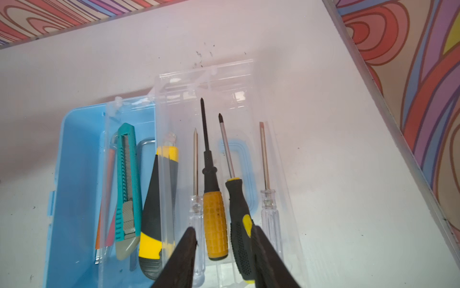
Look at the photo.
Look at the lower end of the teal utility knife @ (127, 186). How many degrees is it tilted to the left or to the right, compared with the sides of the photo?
Right by 2 degrees

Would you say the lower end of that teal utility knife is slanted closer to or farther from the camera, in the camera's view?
Closer

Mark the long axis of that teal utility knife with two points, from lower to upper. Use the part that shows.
(130, 257) and (125, 123)

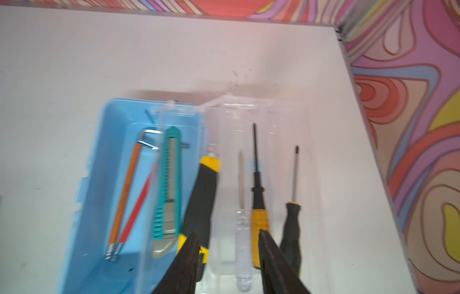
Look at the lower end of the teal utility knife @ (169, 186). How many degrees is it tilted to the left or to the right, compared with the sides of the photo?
Left by 4 degrees

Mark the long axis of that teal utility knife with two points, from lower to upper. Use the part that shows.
(165, 257) and (174, 126)

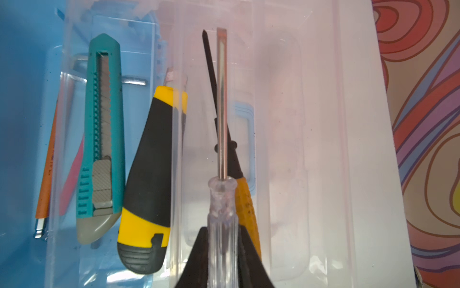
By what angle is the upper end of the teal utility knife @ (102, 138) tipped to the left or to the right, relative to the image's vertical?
Right by 2 degrees

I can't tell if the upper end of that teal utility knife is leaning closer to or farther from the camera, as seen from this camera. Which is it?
Farther

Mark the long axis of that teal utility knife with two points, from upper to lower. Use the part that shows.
(106, 34) and (99, 241)

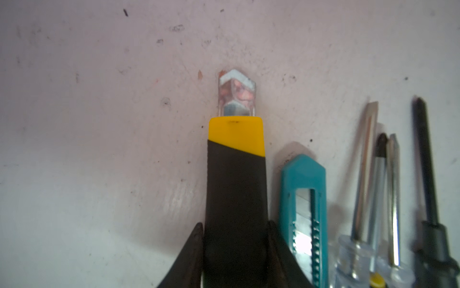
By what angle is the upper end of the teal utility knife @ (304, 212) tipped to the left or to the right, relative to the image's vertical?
Left by 4 degrees

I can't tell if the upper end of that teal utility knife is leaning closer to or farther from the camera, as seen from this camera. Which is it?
Closer

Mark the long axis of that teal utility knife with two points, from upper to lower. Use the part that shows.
(300, 154) and (310, 286)

